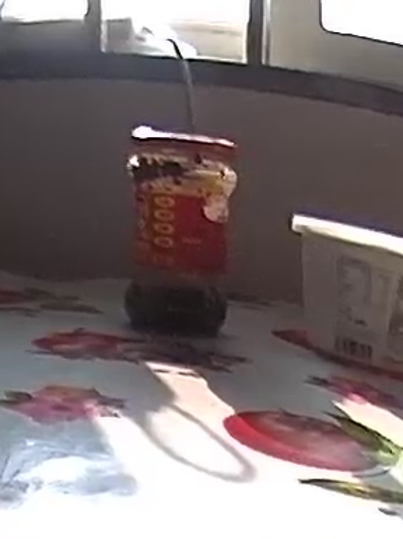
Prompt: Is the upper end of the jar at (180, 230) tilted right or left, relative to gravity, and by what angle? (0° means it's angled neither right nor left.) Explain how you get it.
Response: Ends: upper (178, 128); lower (179, 334)
Axis, lower to upper (right, down, forward): (0.05, -0.99, -0.13)
Up: (0.09, -0.99, -0.13)
Result: 2° left

